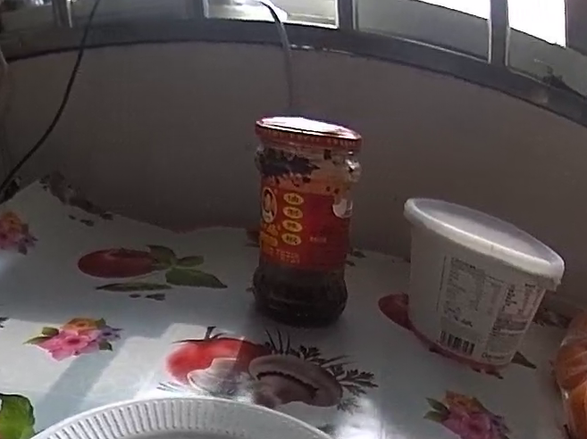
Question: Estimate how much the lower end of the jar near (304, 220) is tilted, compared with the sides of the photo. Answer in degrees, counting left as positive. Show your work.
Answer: Ends: lower (298, 325); upper (305, 117)
Result: 2

